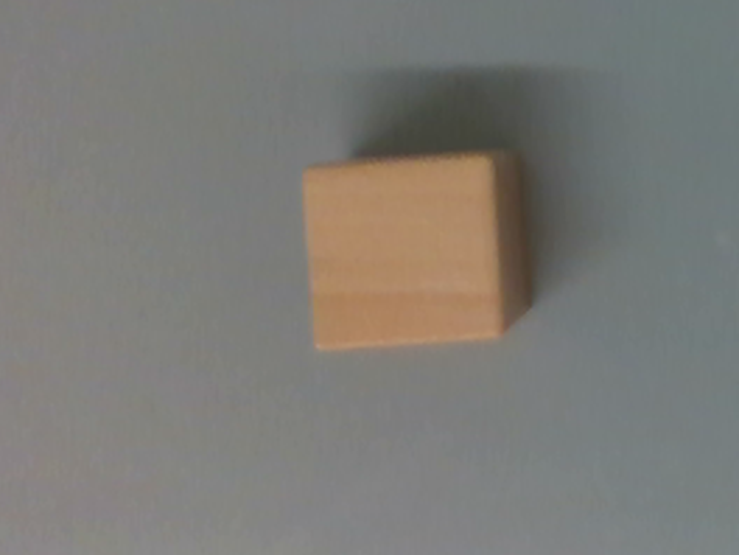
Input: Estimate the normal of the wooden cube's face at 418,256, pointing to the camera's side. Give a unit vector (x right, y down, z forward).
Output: x=-0.25, y=0.11, z=-0.96
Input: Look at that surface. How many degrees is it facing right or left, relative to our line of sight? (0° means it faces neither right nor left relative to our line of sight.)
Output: 13 degrees left.
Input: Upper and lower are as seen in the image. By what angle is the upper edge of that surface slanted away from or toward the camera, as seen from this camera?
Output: 6 degrees toward.
